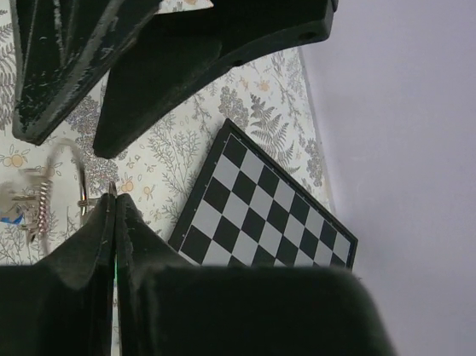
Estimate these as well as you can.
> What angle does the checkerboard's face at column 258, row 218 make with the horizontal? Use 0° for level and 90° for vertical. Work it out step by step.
Normal (right, down, forward): (0.71, -0.15, -0.69)
Up: (0.71, -0.14, -0.69)
Result: 0 degrees
